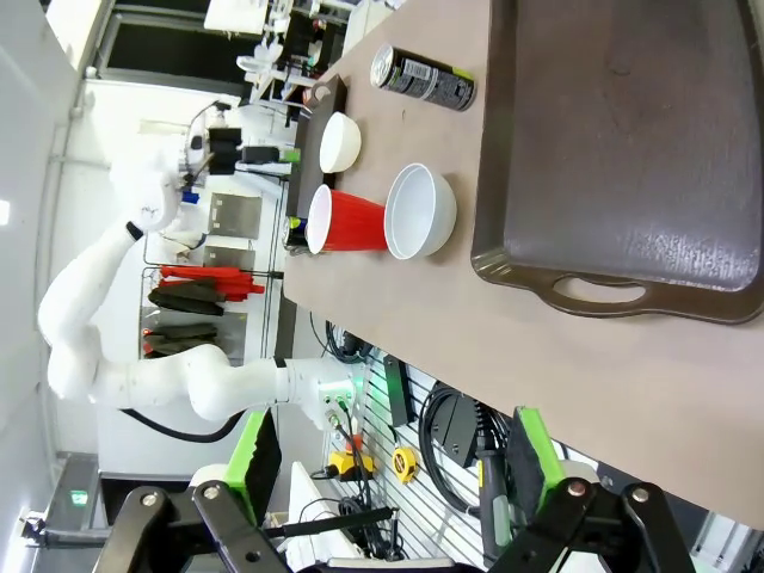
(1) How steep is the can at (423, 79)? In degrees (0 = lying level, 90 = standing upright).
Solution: 90 deg
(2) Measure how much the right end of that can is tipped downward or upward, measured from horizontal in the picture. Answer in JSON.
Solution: {"direction": "down", "degrees": 18}
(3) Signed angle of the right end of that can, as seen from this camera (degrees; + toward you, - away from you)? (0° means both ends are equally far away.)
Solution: -28
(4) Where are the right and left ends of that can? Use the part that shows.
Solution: (474, 97) and (372, 64)
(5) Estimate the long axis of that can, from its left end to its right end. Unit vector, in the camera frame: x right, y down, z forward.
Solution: (0.89, 0.05, 0.45)
